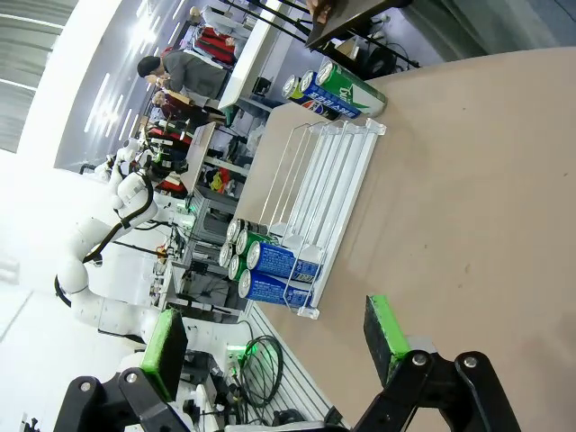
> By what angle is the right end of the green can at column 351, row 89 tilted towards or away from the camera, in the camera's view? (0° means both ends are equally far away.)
24° away from the camera
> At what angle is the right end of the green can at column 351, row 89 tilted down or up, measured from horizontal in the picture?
33° down
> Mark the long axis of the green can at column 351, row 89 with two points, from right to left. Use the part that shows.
column 383, row 110 and column 319, row 69
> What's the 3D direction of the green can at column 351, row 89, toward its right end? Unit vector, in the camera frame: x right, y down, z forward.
[0.85, 0.34, 0.41]
